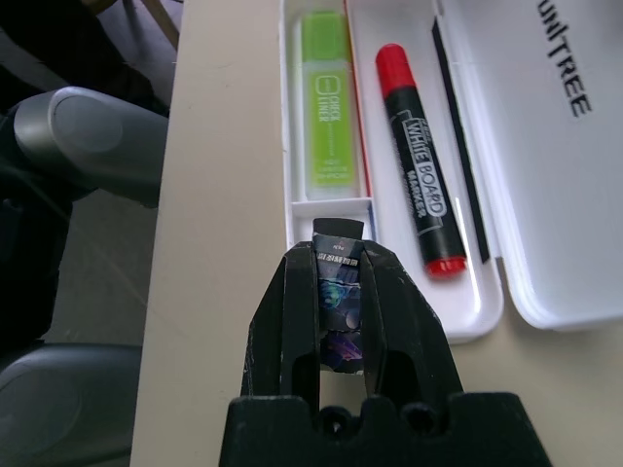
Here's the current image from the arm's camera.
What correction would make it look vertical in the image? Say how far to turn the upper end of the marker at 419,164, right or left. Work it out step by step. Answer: Ends: upper 388,44; lower 448,278
Result: Turn it 14 degrees right.
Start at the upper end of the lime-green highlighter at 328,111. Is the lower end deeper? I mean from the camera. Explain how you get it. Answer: Ends: lower 331,198; upper 325,11
Axis, upper to lower (right, down, forward): x=0.01, y=0.94, z=-0.33
Result: No.
